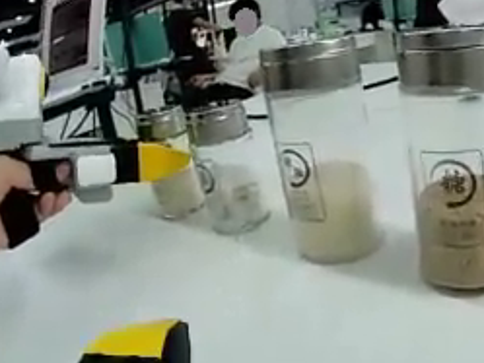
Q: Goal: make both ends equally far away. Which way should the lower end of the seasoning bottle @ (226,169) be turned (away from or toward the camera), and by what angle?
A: Turn it toward the camera by 18 degrees
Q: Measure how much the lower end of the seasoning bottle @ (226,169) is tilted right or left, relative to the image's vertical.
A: Right by 11 degrees
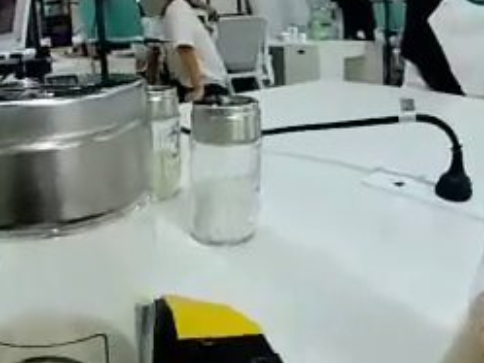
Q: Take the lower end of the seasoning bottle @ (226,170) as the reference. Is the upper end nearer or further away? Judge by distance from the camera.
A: Nearer
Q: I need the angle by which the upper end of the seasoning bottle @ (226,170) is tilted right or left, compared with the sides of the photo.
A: Right by 1 degree
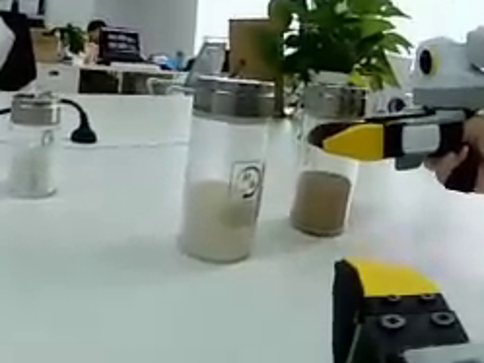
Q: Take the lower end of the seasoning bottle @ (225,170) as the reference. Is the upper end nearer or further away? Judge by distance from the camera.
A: Nearer
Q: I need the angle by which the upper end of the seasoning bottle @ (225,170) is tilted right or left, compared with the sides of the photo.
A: Right by 7 degrees
